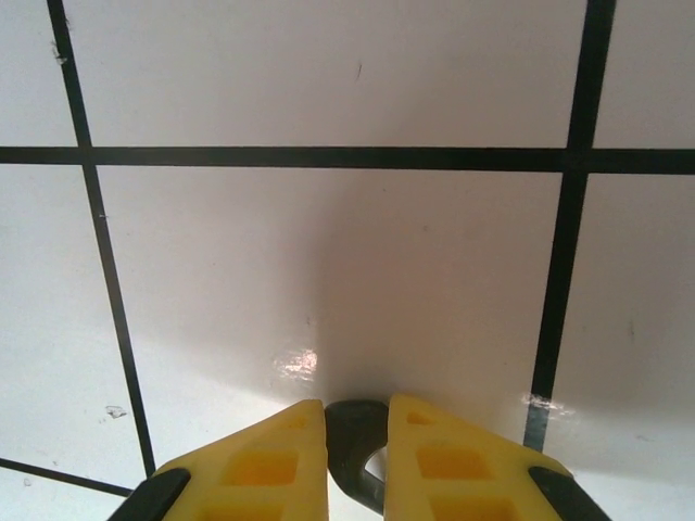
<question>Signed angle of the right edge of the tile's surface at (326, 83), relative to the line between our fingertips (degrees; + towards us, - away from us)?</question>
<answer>15</answer>
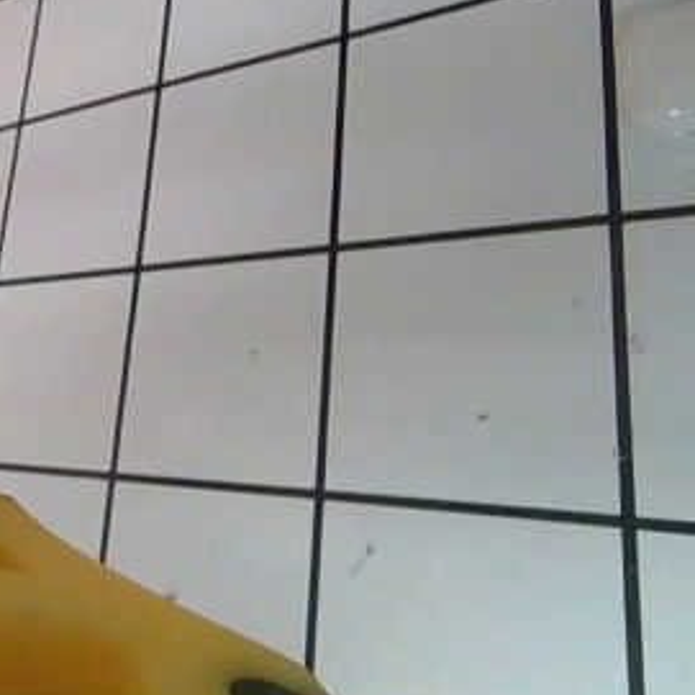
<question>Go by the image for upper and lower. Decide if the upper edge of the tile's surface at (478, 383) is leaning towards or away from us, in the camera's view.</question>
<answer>away</answer>
